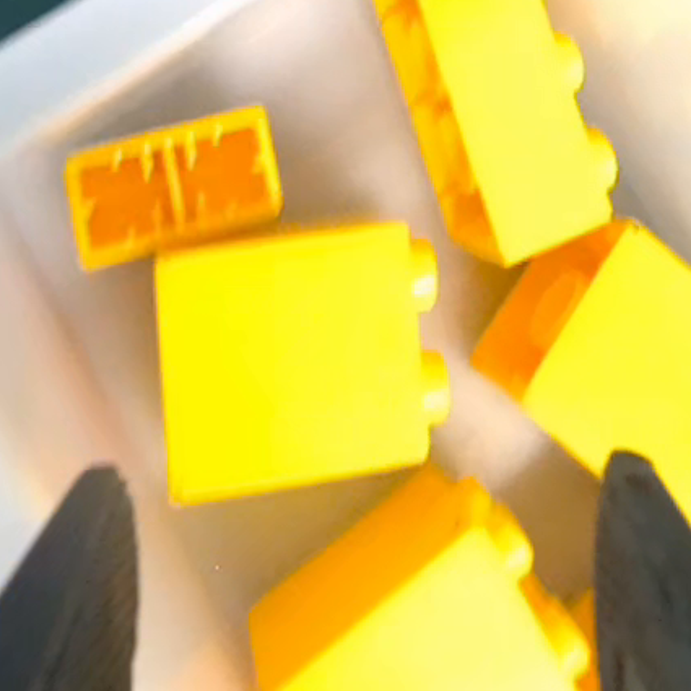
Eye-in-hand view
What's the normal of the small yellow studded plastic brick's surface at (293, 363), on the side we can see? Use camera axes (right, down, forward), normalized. (0.11, 0.13, -0.99)
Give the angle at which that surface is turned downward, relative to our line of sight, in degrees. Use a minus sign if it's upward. 8
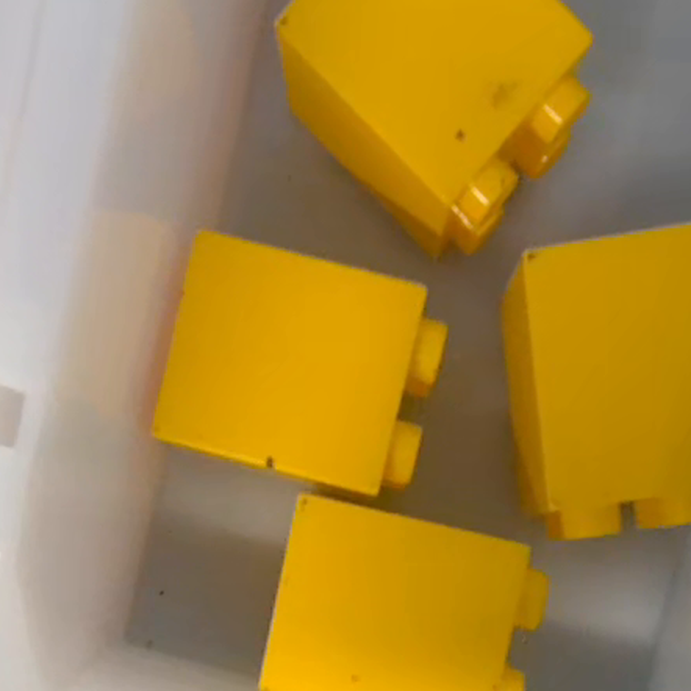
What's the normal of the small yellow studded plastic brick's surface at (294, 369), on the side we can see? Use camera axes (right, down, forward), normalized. (-0.02, -0.19, -0.98)
